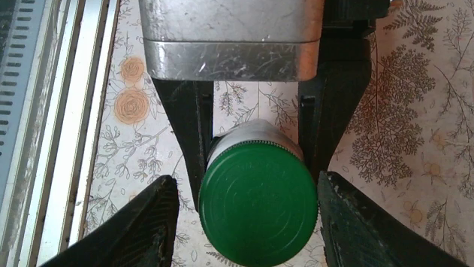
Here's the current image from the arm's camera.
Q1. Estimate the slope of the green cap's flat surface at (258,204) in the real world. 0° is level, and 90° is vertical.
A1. 7°

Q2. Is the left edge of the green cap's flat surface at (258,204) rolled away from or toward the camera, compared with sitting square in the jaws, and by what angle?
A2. 0°

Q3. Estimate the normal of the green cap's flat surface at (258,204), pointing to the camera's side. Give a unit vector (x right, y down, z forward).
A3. (-0.02, 0.07, -1.00)

